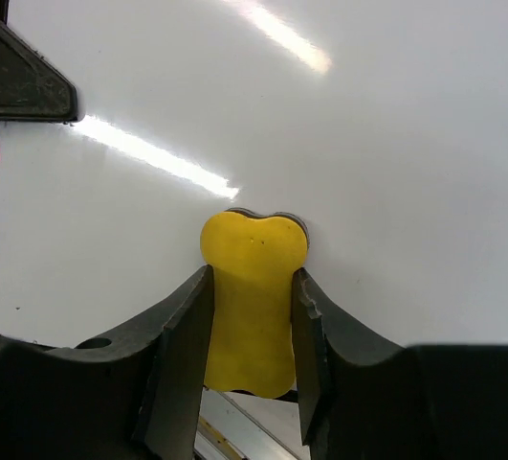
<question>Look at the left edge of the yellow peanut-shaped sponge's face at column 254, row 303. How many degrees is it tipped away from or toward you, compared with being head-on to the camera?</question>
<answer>9° away from me</answer>
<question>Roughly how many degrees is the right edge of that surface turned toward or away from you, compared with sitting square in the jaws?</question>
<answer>6° toward me</answer>
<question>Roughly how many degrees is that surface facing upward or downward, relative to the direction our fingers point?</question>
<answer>36° upward</answer>
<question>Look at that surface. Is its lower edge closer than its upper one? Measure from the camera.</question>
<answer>Nope</answer>
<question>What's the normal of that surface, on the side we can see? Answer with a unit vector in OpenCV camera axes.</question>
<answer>[-0.14, 0.24, -0.96]</answer>
